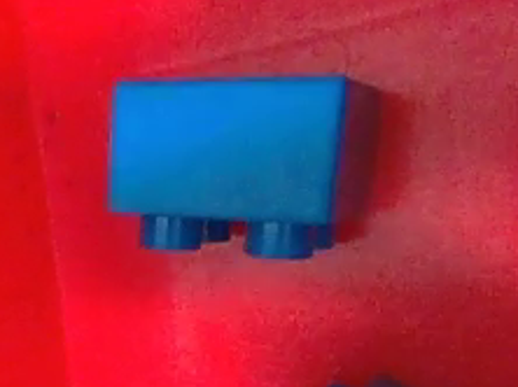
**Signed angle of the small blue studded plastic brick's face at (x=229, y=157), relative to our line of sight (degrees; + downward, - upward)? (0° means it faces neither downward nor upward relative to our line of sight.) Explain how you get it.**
Normal (right, down, forward): (-0.23, 0.07, -0.97)
Result: 2

